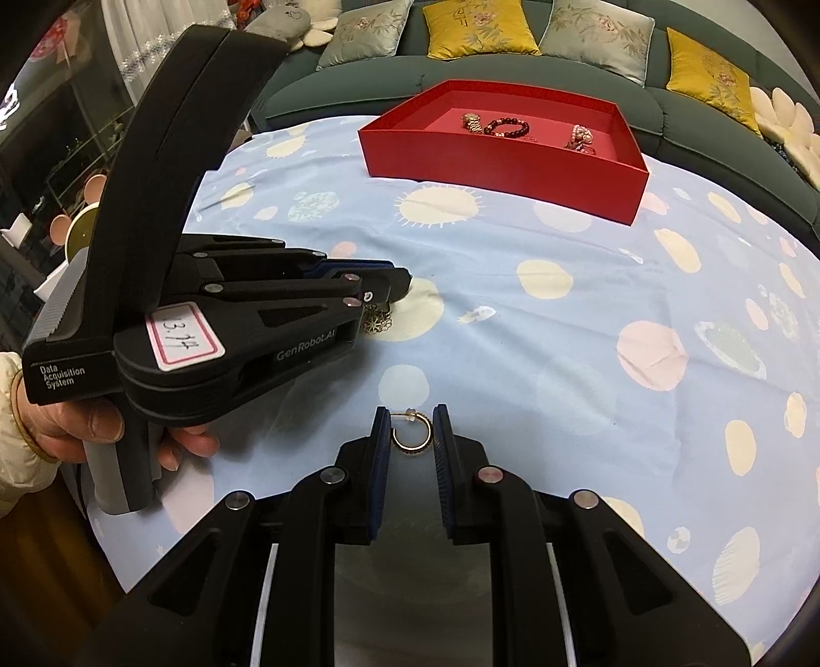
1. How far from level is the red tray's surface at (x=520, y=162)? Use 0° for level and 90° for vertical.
89 deg
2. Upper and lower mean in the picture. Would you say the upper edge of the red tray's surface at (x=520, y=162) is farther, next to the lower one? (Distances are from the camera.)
No
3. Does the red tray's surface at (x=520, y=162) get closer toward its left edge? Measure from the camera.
No
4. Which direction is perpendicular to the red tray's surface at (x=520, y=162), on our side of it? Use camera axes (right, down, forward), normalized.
[-0.42, 0.79, -0.44]
